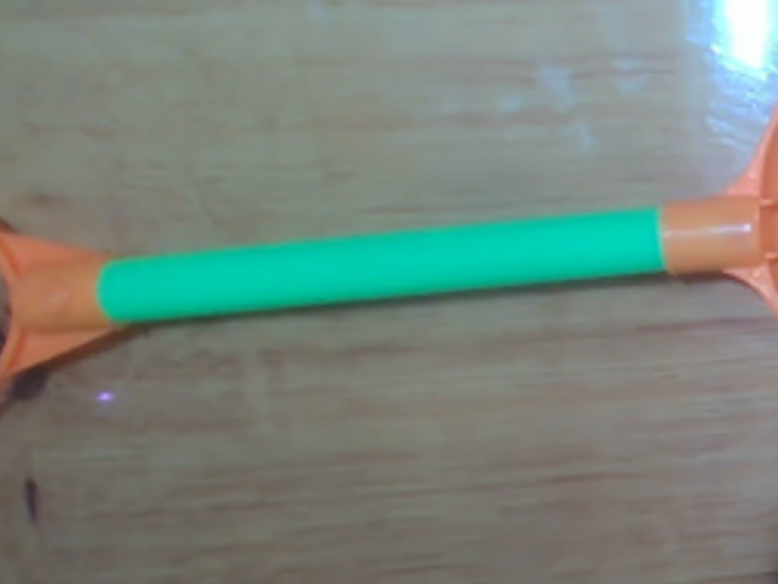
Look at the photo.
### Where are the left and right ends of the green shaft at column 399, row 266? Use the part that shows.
column 99, row 297 and column 661, row 239

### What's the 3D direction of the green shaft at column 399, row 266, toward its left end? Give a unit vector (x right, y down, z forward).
x=-0.91, y=0.09, z=0.41

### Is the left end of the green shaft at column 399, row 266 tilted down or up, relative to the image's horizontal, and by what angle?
Down by 6 degrees.

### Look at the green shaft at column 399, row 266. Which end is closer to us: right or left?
The right end.

